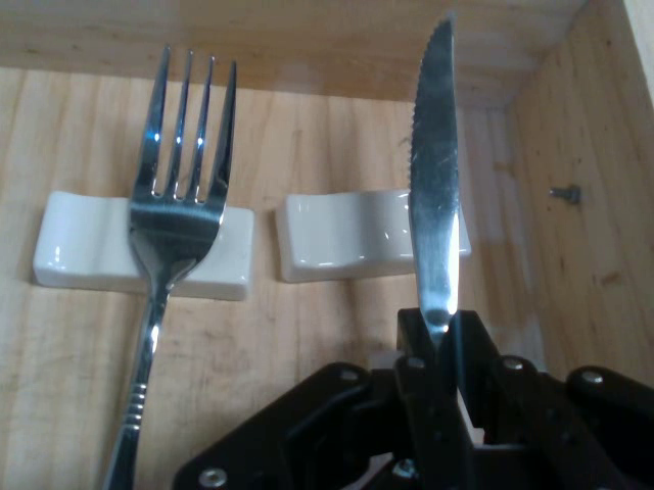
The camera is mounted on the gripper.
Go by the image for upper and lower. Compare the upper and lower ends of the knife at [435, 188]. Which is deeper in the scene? upper
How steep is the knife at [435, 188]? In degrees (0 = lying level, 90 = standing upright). 18 deg
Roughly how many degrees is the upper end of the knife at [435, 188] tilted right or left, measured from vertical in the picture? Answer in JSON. {"direction": "none", "degrees": 0}
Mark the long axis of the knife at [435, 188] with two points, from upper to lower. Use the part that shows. [434, 19] and [437, 347]
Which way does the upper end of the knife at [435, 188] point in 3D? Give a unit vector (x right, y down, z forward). [0.01, -1.00, 0.09]
